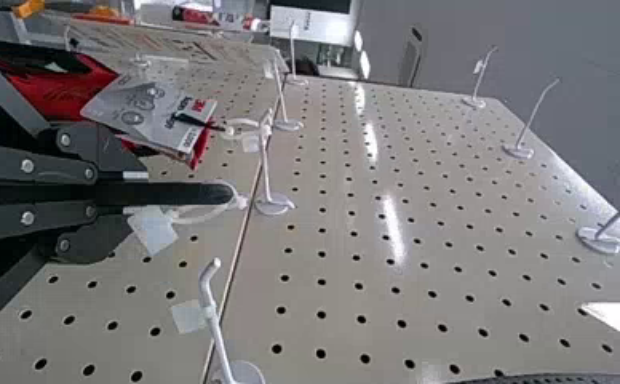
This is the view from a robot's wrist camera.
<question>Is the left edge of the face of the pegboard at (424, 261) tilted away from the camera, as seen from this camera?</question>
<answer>no</answer>
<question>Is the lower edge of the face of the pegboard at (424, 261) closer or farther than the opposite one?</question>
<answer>closer</answer>
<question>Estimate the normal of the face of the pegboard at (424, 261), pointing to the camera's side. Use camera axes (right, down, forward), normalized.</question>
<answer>(0.11, -0.79, -0.60)</answer>
